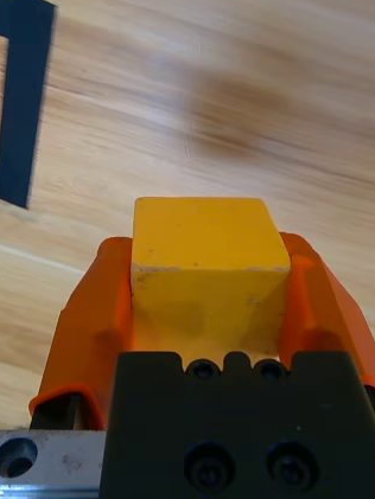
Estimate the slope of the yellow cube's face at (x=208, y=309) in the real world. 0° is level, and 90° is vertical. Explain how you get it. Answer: Normal (right, down, forward): (0.03, 0.57, -0.82)
Up: (-0.11, 0.51, -0.85)
Result: 9°
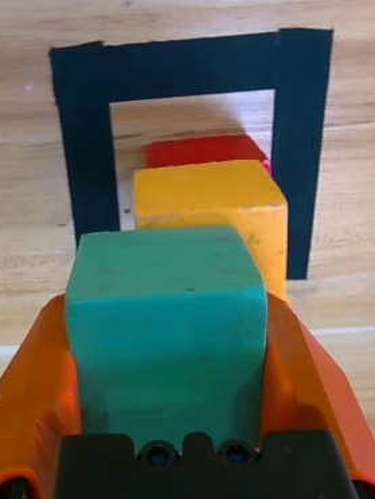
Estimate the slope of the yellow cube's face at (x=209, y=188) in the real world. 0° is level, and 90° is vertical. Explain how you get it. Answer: Normal (right, down, forward): (-0.10, -0.87, -0.48)
Up: (0.09, 0.42, -0.90)
Result: 87°
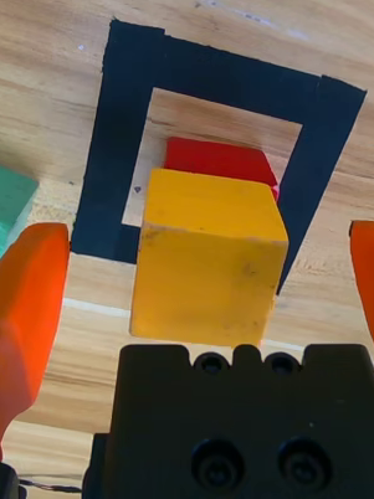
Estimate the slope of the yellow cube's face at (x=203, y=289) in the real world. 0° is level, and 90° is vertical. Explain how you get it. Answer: Normal (right, down, forward): (0.00, 0.49, -0.87)
Up: (0.01, 0.51, -0.86)
Result: 2°
